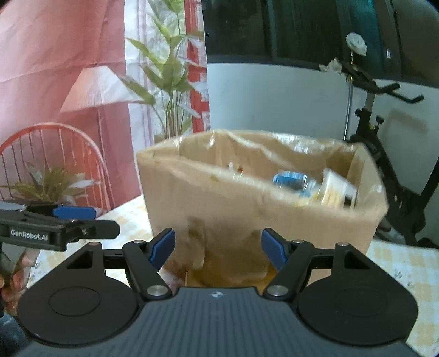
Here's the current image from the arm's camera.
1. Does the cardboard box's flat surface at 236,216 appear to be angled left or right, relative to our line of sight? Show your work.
Normal (right, down, forward): (-0.58, 0.32, -0.75)
Result: Left.
